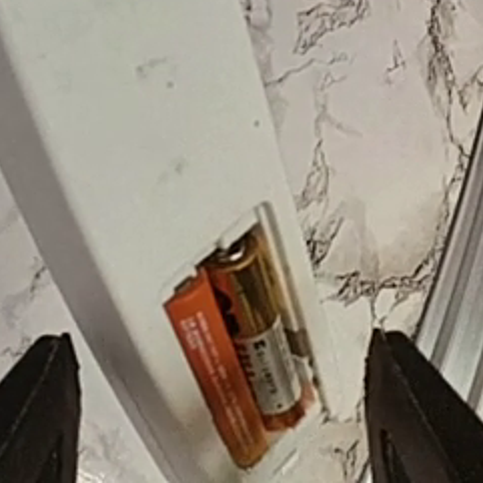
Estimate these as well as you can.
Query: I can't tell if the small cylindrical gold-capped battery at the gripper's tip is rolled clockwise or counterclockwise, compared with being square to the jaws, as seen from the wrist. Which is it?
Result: CCW.
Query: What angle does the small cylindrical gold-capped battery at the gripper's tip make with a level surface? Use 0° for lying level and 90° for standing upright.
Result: 37 degrees.
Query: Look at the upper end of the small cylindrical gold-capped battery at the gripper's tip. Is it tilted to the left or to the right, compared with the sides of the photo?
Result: Left.
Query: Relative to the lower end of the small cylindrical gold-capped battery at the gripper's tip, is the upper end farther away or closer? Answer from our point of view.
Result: Closer.
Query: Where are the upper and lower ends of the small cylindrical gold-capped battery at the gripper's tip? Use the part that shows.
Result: 230,236 and 291,426
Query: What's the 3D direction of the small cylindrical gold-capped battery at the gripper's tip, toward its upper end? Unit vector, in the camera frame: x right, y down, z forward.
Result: x=-0.24, y=-0.80, z=-0.56
